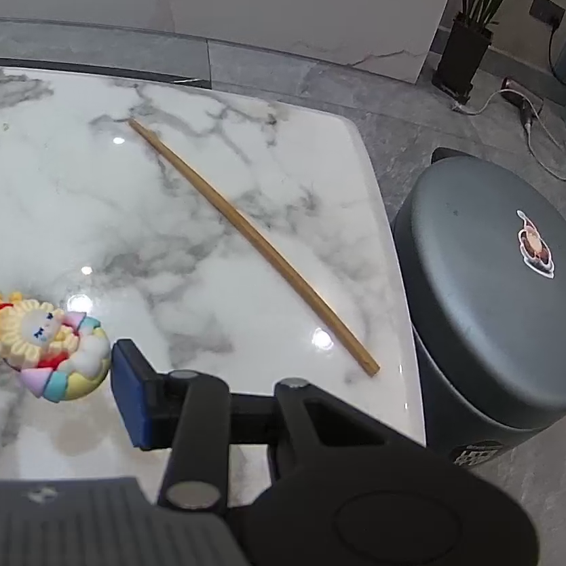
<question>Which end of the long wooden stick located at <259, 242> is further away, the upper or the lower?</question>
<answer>upper</answer>
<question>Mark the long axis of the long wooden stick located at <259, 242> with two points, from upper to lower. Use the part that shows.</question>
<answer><130, 119> and <377, 372></answer>
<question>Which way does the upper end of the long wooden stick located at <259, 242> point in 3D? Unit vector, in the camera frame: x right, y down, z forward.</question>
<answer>[-0.68, -0.70, 0.22]</answer>
